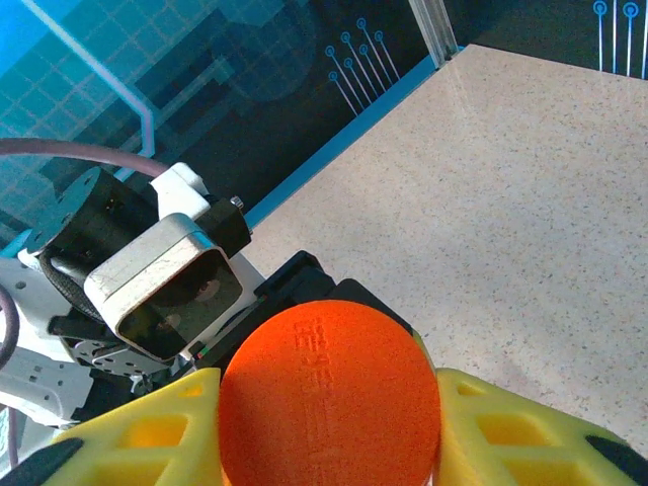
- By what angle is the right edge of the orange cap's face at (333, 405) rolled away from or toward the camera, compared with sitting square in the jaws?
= 3 degrees toward
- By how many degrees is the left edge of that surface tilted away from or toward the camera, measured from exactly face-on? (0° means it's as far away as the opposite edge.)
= 2 degrees away
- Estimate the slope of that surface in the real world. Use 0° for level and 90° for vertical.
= 30 degrees
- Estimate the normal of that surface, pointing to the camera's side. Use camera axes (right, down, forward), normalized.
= (-0.06, -0.46, -0.88)
